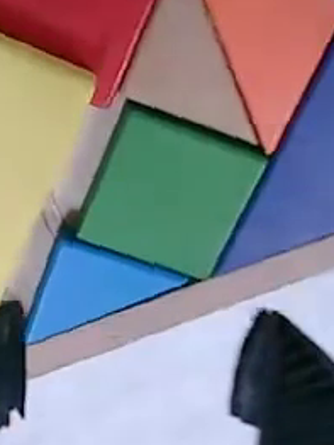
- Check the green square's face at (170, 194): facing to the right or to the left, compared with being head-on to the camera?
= right
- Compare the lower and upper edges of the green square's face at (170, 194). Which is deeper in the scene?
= lower
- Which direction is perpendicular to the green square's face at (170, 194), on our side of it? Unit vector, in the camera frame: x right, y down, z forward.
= [0.14, 0.47, -0.87]
